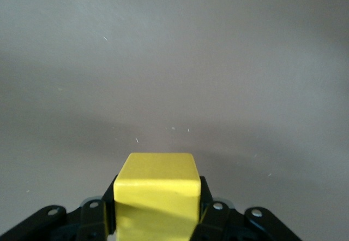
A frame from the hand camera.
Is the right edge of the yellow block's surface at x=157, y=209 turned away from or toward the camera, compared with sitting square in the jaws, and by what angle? Away by 3°.
